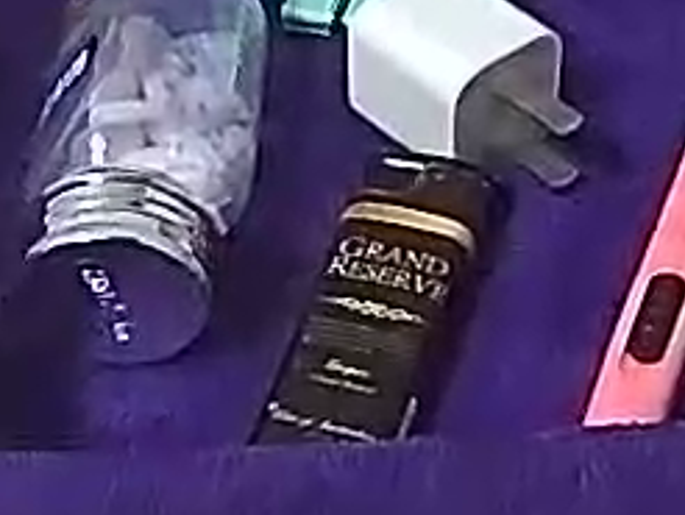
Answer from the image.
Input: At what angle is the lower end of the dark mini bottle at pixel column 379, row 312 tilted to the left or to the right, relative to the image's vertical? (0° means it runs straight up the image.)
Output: 22 degrees to the left
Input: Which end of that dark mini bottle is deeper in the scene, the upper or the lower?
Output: the upper end
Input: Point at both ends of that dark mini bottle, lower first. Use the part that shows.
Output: column 316, row 464 and column 442, row 160
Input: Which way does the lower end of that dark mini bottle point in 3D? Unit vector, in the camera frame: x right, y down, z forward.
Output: (-0.30, 0.69, -0.66)
